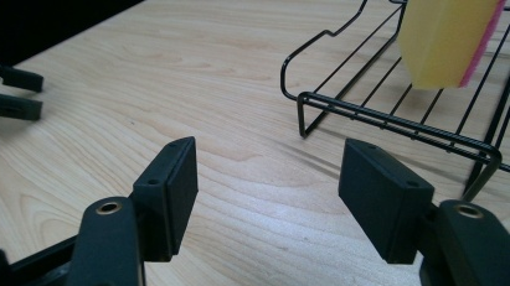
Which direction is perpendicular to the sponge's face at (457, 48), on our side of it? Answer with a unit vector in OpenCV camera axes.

x=-0.20, y=0.71, z=-0.67

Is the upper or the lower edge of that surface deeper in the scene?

the lower edge

